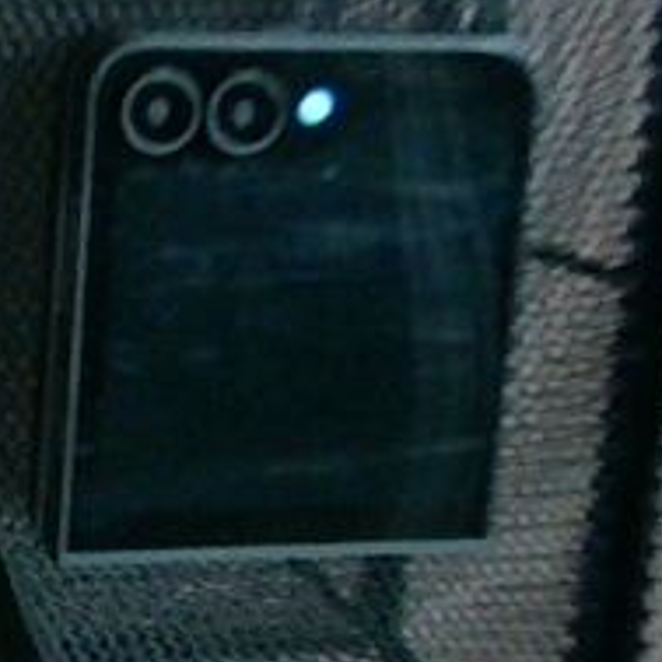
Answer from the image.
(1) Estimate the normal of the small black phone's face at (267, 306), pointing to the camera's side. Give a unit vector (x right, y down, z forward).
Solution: (0.46, 0.31, -0.83)
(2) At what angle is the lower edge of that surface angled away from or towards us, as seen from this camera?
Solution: 19° away
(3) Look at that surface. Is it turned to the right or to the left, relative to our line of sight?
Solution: right
